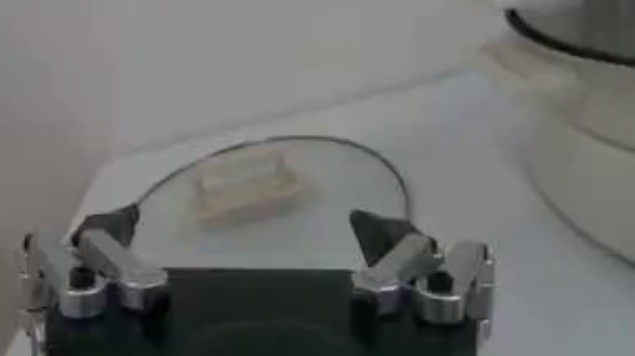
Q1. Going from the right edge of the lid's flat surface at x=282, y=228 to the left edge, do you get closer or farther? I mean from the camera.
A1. Farther

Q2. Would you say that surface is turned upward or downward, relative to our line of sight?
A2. Up

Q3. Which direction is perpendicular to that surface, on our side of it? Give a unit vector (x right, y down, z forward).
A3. [-0.21, -0.81, -0.55]

